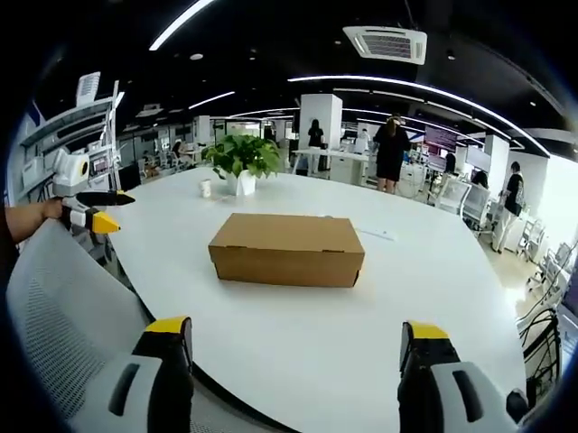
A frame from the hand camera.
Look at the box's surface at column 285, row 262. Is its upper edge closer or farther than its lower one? closer
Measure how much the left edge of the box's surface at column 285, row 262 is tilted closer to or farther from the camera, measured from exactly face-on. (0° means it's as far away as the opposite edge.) 6 degrees farther from the camera
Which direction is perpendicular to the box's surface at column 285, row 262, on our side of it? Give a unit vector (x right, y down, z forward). x=-0.07, y=0.43, z=-0.90
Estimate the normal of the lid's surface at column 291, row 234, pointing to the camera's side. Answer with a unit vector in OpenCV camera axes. x=0.02, y=-0.91, z=-0.41
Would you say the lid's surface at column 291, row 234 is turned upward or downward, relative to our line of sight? upward
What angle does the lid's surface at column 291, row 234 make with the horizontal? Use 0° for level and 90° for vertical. 0 degrees
